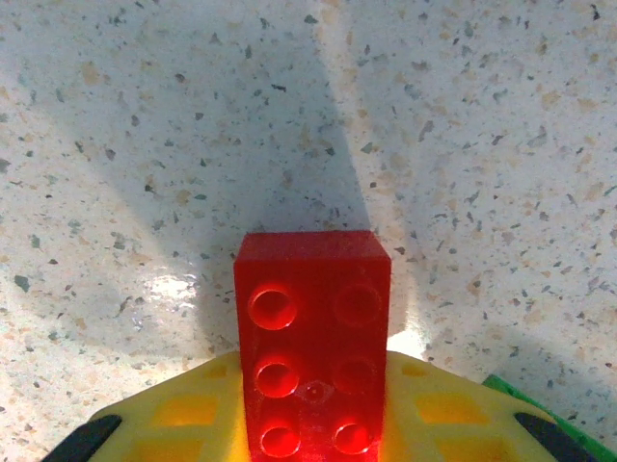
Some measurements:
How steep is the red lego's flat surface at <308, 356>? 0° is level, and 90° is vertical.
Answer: 3°
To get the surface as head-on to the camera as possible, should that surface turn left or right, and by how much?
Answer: Turn it left by 2°
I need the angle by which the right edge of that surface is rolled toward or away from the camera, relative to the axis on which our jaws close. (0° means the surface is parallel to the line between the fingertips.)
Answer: Away by 3°
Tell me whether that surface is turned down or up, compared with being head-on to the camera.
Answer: Down
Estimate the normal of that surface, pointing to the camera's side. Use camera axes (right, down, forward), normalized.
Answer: (0.04, 0.23, -0.97)
